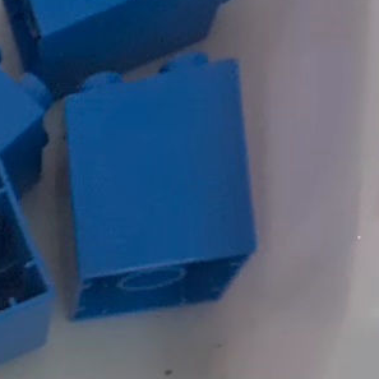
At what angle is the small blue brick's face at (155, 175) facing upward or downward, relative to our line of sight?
23 degrees up.
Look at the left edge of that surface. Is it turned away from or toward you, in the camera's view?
Toward.
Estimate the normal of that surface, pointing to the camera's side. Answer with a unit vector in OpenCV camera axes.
x=0.17, y=-0.37, z=-0.91
